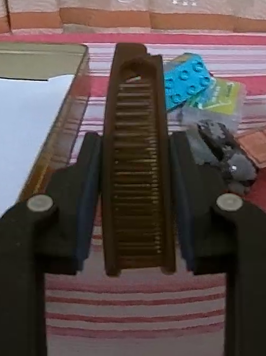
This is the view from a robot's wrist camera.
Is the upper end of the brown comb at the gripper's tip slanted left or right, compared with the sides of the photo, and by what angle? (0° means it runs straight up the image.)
Left by 1°
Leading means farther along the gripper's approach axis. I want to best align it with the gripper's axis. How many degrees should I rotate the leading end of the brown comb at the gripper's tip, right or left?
Turn it right by 1°
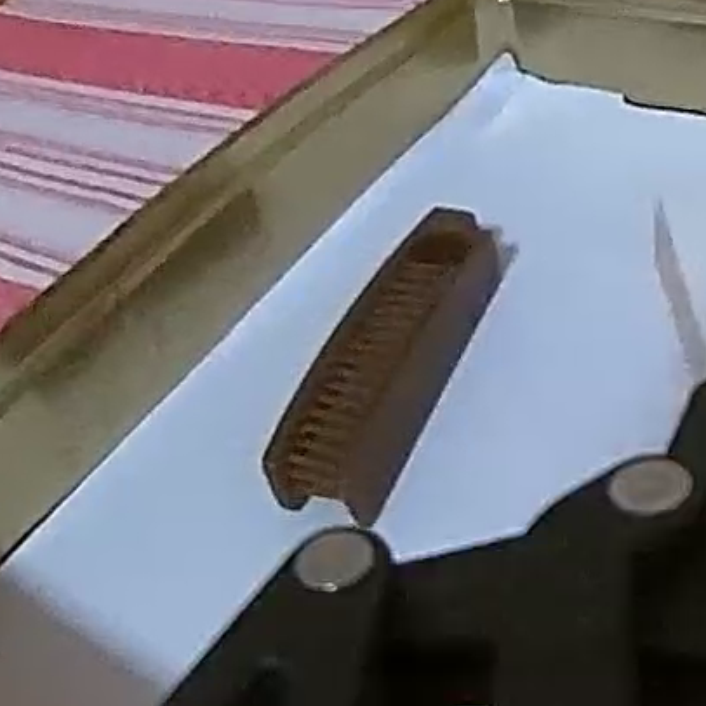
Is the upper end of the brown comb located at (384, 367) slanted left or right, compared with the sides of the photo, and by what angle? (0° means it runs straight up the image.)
Right by 30°
